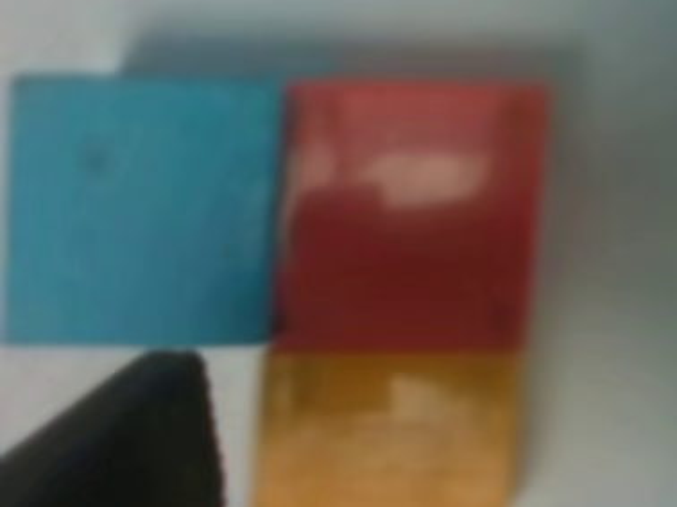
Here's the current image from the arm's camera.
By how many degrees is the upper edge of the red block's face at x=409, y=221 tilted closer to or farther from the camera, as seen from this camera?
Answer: 7 degrees closer to the camera
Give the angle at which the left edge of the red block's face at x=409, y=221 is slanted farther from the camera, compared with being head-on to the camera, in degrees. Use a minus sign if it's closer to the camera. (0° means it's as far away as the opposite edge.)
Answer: 4
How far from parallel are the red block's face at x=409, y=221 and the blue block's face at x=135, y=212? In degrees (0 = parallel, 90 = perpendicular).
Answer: 2 degrees
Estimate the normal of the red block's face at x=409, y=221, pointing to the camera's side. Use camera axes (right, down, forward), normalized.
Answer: (-0.12, 0.14, -0.98)
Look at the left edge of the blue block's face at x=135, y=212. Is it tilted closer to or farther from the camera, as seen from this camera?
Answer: farther from the camera
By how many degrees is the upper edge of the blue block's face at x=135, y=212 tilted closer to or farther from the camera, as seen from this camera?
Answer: 5 degrees closer to the camera
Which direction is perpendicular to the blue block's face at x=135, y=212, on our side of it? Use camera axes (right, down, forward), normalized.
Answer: (-0.09, 0.13, -0.99)
